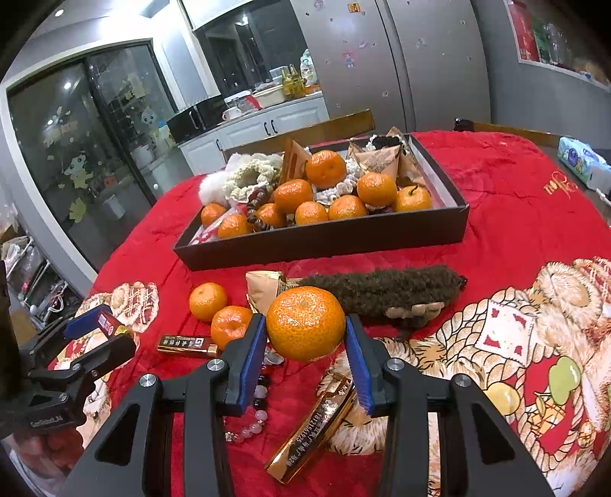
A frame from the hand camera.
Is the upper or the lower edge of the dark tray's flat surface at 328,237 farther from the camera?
the lower edge

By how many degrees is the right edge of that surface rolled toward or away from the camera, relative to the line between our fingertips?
7 deg toward the camera

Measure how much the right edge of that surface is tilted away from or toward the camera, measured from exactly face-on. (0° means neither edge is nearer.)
4 deg toward the camera

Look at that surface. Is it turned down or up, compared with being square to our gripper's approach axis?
down

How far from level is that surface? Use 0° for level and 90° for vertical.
89 deg

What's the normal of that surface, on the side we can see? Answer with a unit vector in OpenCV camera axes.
[-0.13, 0.70, -0.70]

